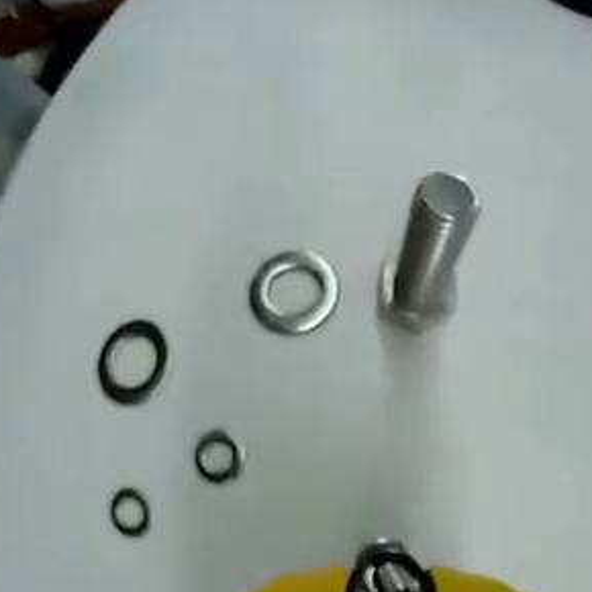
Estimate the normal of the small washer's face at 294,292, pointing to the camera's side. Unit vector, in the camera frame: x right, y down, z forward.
[-0.11, -0.44, -0.89]
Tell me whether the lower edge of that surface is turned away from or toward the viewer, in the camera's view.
Toward.
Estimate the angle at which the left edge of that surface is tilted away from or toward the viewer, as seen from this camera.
Away by 7 deg.
